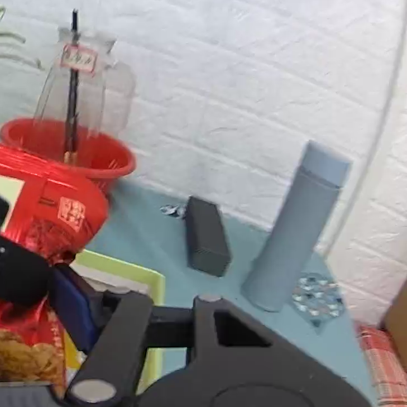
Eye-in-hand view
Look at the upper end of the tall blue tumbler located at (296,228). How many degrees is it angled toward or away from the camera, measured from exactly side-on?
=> 17° toward the camera
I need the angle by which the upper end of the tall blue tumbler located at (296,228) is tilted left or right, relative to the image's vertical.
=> 23° right
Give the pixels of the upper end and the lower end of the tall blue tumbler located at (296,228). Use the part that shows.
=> (326,147) and (258,307)
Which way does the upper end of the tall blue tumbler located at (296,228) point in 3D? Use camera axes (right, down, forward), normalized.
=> (0.33, -0.89, -0.31)
